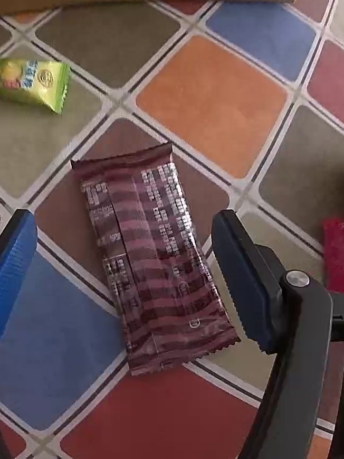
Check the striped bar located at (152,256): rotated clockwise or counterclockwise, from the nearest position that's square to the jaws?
counterclockwise
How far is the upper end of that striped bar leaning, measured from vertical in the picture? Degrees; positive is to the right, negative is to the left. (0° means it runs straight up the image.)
-16
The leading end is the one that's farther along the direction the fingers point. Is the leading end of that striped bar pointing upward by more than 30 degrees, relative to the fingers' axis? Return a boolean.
true
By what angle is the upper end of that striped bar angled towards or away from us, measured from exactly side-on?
away from us by 3 degrees
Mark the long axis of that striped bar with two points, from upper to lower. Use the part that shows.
(121,145) and (184,365)
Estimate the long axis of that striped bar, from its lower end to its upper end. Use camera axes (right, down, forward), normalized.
[-0.29, -0.95, 0.11]
